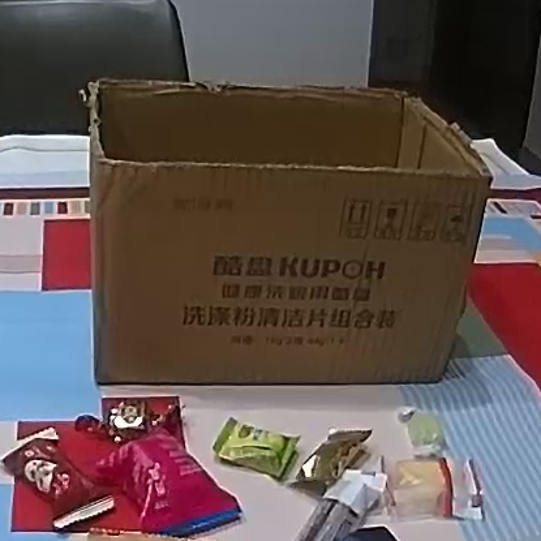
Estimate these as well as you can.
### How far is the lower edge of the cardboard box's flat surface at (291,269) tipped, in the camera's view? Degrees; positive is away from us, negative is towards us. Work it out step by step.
Normal (right, down, forward): x=0.16, y=0.52, z=-0.84
Result: 32

